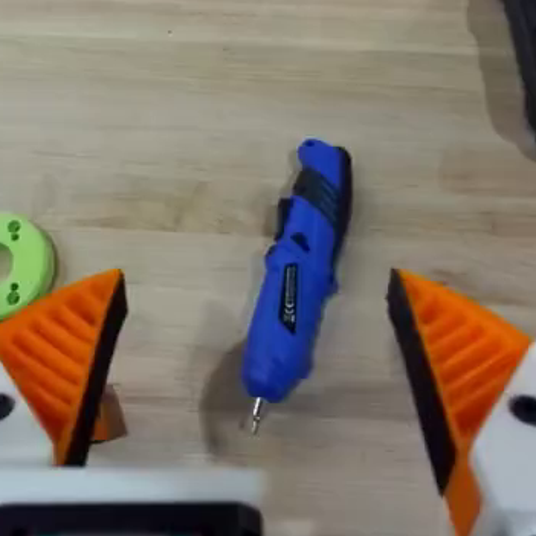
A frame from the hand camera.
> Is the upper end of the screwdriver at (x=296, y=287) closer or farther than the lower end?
farther
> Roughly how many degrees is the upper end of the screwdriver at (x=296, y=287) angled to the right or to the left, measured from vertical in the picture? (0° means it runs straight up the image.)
15 deg right
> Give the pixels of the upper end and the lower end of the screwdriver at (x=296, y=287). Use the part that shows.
(x=334, y=143) and (x=257, y=434)
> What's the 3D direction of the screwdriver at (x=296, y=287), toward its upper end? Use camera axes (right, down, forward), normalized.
x=0.26, y=-0.92, z=0.29
